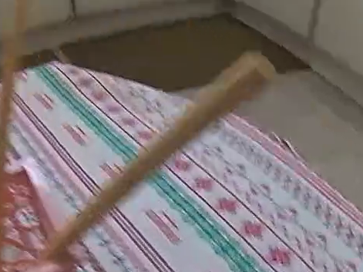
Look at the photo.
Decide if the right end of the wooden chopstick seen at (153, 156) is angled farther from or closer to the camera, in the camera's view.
Closer.

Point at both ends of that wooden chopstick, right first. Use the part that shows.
(270, 64) and (45, 260)

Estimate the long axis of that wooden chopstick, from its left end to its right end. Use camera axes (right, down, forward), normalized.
x=0.60, y=-0.52, z=-0.61

